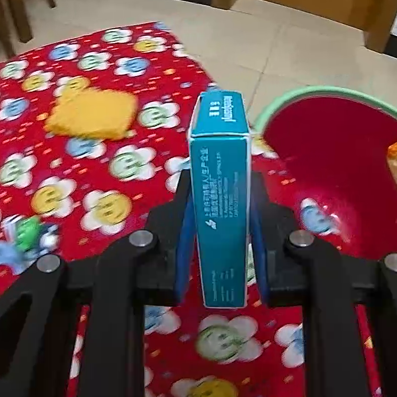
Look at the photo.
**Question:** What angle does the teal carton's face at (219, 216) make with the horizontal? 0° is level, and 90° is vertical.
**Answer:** 62 degrees

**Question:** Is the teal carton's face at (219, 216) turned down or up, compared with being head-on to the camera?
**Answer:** down

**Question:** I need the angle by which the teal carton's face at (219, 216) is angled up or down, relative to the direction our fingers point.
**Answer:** 1 degree up

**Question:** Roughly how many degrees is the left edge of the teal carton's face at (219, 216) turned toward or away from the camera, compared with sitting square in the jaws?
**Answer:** 2 degrees away

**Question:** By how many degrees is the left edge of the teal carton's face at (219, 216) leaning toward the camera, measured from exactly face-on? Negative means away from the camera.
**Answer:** -3

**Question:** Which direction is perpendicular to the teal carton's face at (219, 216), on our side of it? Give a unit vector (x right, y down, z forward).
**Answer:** x=-0.10, y=0.53, z=-0.84

